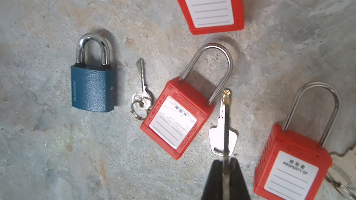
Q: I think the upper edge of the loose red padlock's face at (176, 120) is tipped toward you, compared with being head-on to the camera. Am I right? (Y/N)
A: Y
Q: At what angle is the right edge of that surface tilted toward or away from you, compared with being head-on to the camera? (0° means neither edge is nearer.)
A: Toward by 26 degrees.
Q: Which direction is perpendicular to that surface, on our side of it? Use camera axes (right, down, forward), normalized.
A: (-0.41, 0.29, -0.86)
